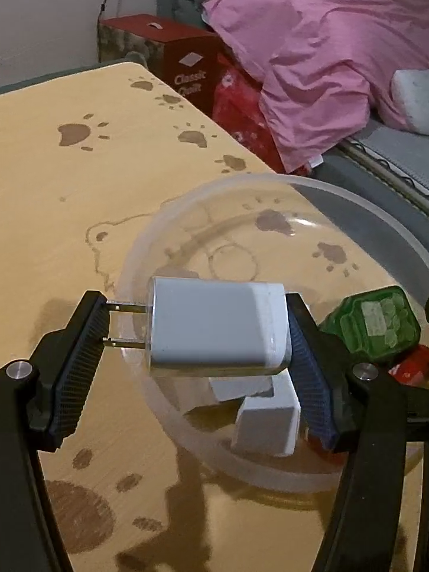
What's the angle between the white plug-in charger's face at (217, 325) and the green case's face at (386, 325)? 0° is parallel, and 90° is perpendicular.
10 deg
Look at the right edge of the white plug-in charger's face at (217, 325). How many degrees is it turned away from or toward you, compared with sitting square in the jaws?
away by 3 deg
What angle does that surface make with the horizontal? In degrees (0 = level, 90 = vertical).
8 deg
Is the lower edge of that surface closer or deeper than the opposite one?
closer
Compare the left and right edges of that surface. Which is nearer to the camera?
left
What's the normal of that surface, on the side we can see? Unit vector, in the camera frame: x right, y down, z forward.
(0.12, -0.44, -0.89)
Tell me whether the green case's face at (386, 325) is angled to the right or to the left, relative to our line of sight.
right
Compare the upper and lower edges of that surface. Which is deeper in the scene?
upper
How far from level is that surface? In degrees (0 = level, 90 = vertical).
13 deg
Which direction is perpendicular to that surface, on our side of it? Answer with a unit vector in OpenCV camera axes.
(0.30, -0.39, -0.87)
